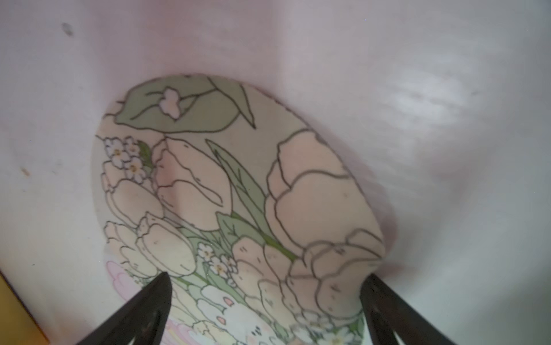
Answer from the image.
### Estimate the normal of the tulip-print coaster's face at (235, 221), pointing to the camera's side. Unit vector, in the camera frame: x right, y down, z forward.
(-0.28, 0.41, -0.87)

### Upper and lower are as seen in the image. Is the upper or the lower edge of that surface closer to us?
the upper edge

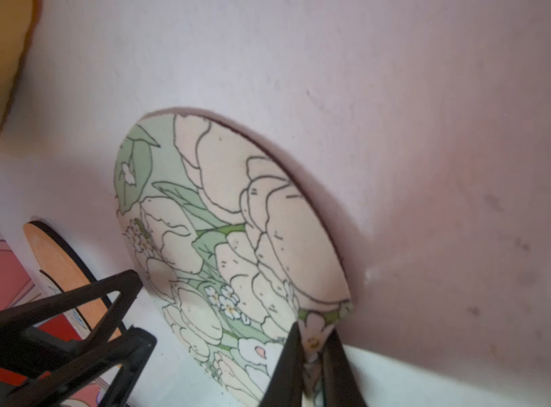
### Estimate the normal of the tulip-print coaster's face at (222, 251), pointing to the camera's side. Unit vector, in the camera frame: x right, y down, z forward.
(-0.59, 0.38, -0.71)

